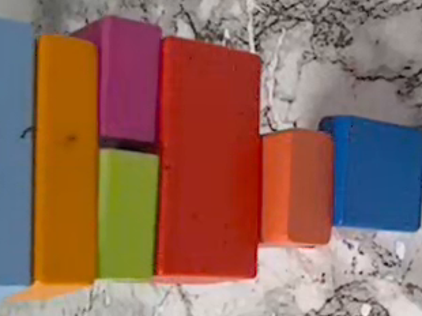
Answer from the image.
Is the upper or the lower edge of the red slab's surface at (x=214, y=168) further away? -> The upper edge
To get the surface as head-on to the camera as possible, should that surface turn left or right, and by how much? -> Turn it 29 deg left
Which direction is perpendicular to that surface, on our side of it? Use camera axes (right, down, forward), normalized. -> [0.48, -0.13, -0.87]
